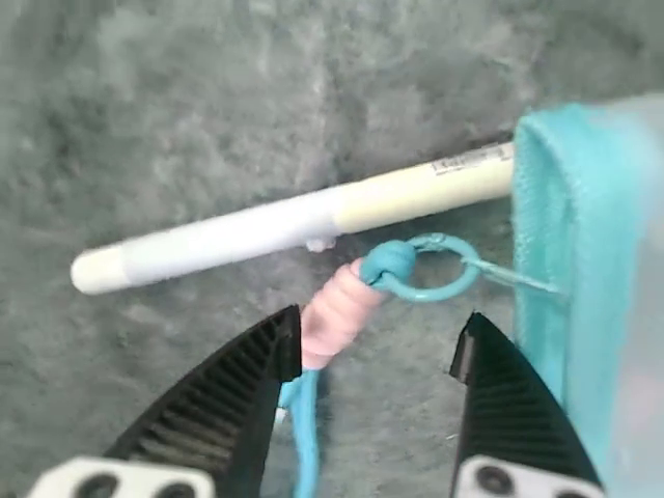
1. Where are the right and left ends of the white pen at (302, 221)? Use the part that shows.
(517, 164) and (72, 281)
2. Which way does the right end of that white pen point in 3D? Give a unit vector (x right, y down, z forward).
(0.96, -0.24, -0.17)
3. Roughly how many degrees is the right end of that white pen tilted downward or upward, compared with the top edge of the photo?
15° upward
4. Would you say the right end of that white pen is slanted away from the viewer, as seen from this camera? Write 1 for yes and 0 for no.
0
